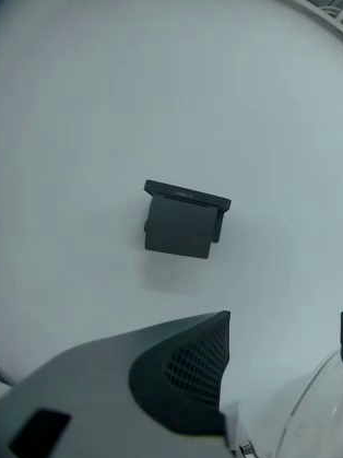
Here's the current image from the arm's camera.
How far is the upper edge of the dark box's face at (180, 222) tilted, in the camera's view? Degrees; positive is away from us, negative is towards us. -2
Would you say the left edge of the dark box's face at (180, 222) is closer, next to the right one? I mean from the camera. nope
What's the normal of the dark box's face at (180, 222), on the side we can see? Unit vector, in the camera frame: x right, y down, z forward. (-0.19, 0.08, -0.98)
